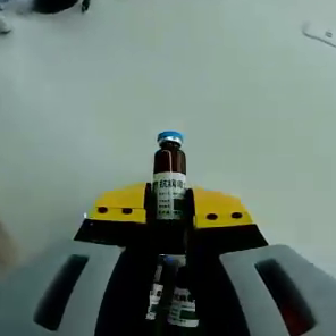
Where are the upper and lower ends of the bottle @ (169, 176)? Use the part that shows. (170, 131) and (169, 221)
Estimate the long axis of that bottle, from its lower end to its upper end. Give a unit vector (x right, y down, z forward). (0.01, -0.88, 0.48)
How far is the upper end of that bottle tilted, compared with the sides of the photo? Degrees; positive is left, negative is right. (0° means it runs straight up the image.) 0
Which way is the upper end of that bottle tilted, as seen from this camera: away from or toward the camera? away from the camera
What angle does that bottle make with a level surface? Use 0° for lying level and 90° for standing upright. 2°
